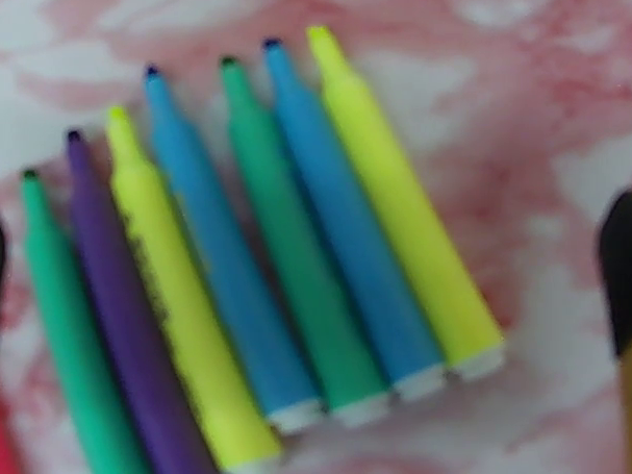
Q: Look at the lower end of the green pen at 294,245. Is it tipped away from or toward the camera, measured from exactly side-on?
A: toward the camera
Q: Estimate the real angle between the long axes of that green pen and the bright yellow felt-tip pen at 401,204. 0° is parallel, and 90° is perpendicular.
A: 1 deg
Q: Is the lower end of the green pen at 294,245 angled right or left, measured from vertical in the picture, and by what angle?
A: right by 21 deg
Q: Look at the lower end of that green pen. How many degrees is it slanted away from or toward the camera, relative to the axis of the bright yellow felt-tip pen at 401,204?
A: 0 deg
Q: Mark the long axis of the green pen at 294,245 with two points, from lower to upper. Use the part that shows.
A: 367,423 and 226,57
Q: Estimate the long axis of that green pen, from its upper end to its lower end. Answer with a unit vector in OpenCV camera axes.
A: x=0.33, y=0.88, z=-0.34
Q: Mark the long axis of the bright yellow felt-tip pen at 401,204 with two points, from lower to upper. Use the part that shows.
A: 487,374 and 314,26
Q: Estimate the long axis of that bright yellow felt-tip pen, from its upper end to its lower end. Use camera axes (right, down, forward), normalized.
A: x=0.35, y=0.87, z=-0.34
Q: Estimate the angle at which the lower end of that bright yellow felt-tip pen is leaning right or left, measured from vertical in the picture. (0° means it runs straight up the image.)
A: right by 26 deg
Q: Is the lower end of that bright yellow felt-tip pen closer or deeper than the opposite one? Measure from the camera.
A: closer
